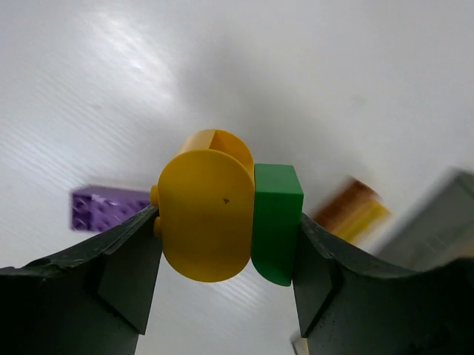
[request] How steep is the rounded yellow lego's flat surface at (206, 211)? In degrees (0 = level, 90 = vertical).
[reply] 10 degrees
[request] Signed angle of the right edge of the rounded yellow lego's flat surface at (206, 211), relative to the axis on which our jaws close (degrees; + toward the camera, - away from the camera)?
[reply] 1
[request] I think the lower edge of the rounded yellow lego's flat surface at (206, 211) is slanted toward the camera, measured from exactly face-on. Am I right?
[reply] no
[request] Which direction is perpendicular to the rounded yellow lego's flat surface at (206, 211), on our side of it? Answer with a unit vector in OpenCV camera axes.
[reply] [-0.03, 0.36, -0.93]
